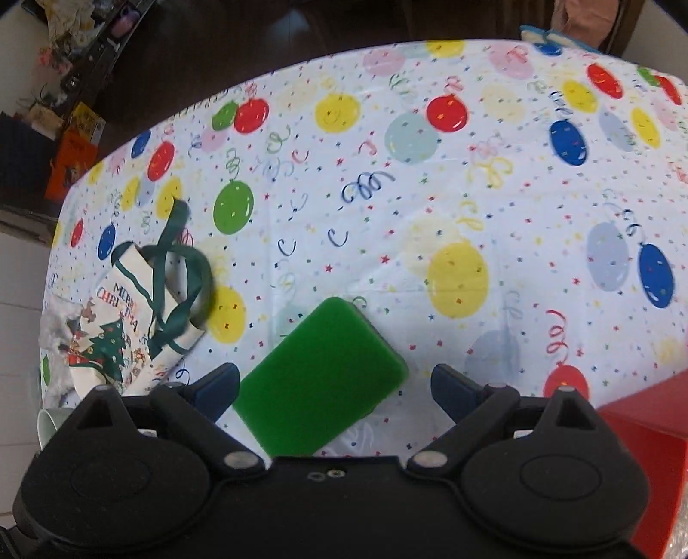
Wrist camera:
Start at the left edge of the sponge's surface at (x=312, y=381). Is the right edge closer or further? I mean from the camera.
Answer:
Closer.
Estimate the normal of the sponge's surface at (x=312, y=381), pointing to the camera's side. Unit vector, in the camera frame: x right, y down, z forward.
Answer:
(-0.26, -0.17, -0.95)
